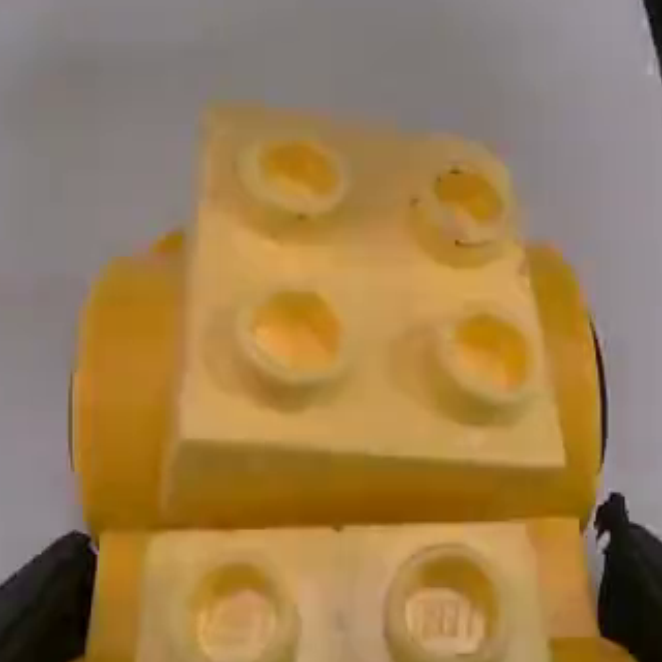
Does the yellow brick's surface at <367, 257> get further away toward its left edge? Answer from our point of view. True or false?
false
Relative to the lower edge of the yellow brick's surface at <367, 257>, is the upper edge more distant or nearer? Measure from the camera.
more distant
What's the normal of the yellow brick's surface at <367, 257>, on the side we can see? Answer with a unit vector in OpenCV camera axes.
[0.15, -0.39, -0.91]
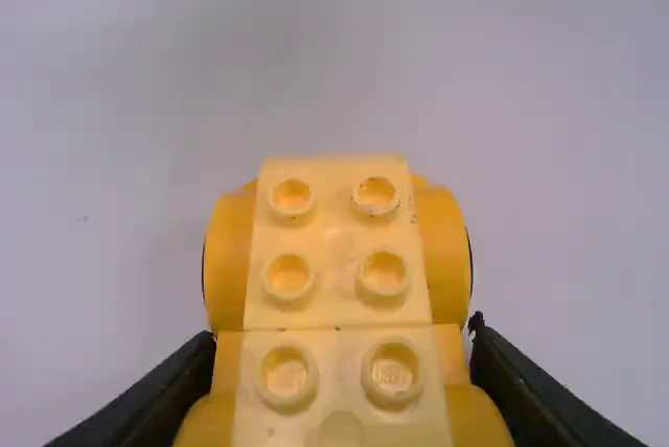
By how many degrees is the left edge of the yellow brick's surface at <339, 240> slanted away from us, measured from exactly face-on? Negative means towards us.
-2
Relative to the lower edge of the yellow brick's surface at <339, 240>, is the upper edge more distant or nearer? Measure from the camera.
more distant
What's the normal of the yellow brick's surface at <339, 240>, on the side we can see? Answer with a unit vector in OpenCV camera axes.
[0.03, -0.46, -0.89]
